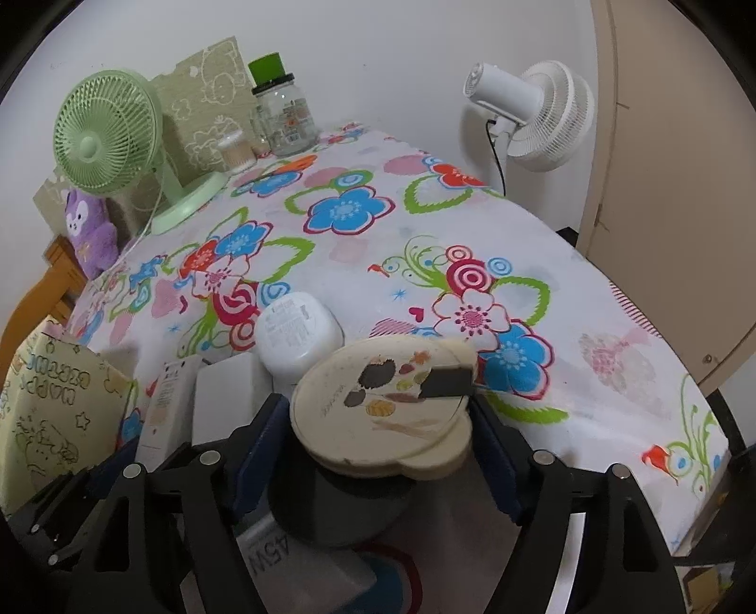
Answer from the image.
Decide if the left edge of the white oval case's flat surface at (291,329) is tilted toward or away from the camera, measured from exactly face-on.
Away.

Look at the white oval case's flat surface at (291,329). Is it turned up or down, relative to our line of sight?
Up.

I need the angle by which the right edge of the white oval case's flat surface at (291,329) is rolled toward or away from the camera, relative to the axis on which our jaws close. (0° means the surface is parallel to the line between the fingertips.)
11° toward.

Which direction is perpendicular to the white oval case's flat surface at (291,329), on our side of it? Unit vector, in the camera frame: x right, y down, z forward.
[-0.19, -0.59, -0.78]

